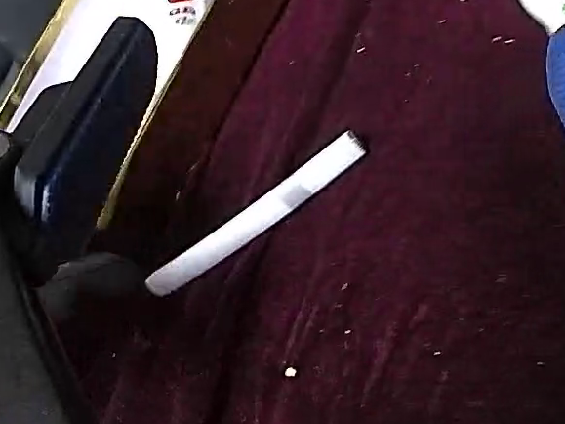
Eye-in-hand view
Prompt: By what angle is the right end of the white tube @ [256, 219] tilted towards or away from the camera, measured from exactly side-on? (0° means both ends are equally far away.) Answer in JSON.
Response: {"direction": "towards", "degrees": 26}

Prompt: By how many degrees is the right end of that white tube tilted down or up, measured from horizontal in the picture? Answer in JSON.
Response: {"direction": "up", "degrees": 36}

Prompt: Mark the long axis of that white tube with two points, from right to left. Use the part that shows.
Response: [359, 140] and [148, 291]

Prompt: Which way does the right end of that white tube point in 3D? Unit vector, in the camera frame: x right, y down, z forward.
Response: (0.73, -0.57, -0.37)

